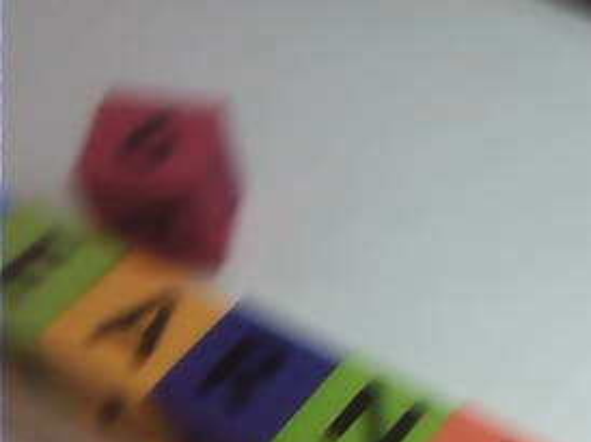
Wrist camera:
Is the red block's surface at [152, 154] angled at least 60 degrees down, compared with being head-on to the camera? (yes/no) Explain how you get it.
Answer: Normal (right, down, forward): x=-0.13, y=-0.67, z=-0.73
Result: No
